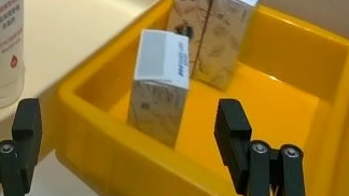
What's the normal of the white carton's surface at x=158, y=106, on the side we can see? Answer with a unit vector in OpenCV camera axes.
x=-0.08, y=0.63, z=-0.78

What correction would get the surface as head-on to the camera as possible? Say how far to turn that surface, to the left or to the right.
turn it 8 degrees to the right

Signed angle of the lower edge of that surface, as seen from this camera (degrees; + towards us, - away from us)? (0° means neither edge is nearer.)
-40

